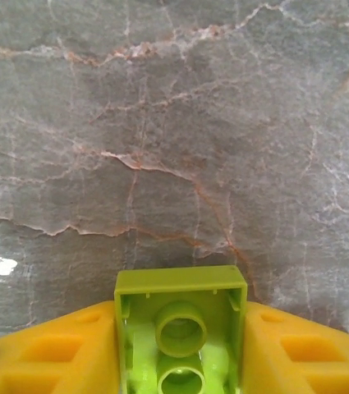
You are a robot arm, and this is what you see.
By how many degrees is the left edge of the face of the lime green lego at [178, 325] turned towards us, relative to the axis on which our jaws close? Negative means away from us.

5

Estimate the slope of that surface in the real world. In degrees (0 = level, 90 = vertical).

4°.

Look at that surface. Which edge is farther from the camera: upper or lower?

Lower.

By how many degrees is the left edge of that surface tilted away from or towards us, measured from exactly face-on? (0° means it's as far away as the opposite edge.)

6° towards.

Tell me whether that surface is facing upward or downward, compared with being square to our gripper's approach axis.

Up.

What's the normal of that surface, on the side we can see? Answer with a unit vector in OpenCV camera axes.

(0.07, 0.21, -0.97)

